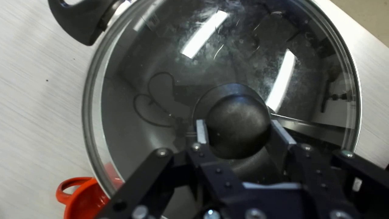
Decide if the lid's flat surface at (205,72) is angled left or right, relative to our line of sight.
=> Right.
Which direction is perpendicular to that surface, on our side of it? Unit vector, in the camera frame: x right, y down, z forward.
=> (0.10, 0.07, -0.99)
